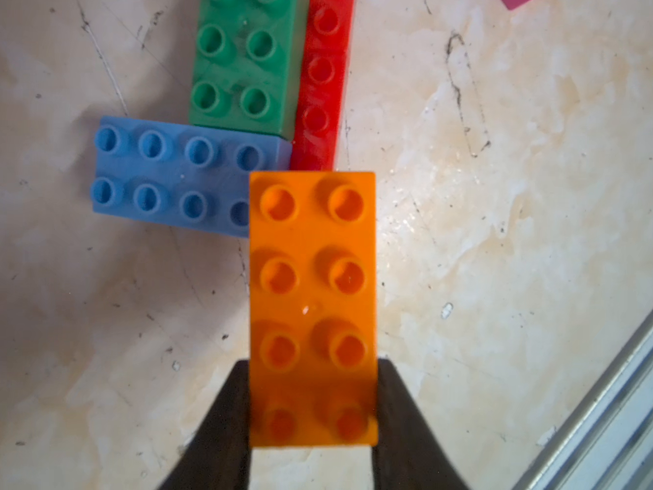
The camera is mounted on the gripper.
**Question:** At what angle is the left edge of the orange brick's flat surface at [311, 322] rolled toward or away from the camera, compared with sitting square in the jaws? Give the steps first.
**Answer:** Normal (right, down, forward): (0.03, 0.11, -0.99)
Line between the fingertips: (1.00, -0.01, 0.05)
Result: 1 deg away

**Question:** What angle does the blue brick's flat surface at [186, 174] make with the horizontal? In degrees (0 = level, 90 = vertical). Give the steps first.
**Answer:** Normal (right, down, forward): (-0.10, 0.22, -0.97)
Up: (0.27, 0.22, -0.94)
Result: 21 deg

